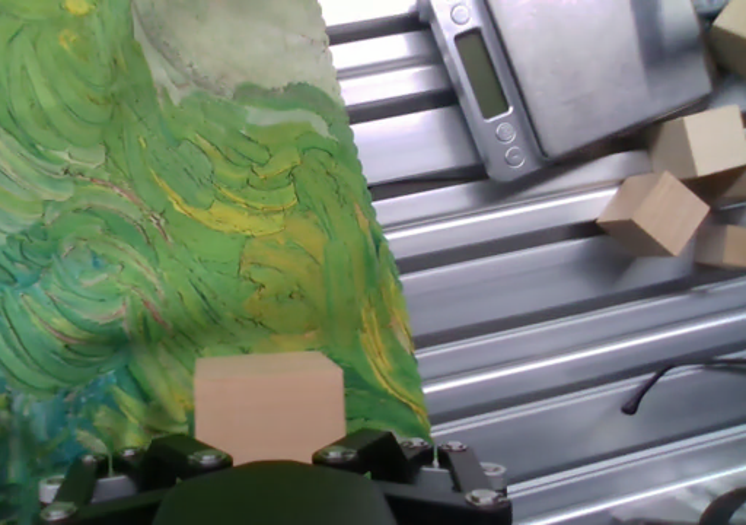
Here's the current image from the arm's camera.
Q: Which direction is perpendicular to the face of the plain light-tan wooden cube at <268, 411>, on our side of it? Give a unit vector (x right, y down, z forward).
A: x=0.23, y=-0.02, z=-0.97
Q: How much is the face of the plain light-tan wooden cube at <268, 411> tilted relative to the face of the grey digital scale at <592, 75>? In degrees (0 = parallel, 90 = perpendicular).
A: 2 degrees
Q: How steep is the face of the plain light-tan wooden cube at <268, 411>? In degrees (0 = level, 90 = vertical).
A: 2 degrees
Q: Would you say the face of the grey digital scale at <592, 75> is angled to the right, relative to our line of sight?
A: yes
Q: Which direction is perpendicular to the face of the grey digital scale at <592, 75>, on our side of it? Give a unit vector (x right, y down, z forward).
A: x=0.25, y=0.01, z=-0.97
